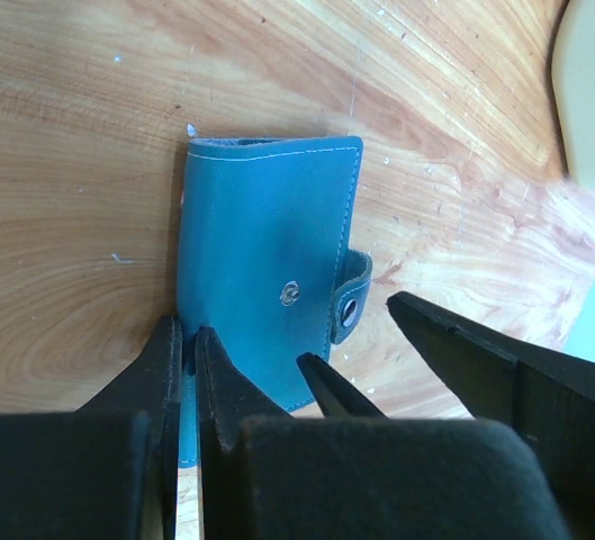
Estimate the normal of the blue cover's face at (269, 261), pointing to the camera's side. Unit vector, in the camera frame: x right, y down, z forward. (0.75, 0.33, -0.57)
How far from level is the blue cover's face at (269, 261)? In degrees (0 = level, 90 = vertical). 1 degree
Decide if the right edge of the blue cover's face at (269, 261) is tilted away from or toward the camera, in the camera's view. away from the camera
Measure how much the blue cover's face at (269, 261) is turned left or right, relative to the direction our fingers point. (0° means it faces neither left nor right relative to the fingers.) 42 degrees right
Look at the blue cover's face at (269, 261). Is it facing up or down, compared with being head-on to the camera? down
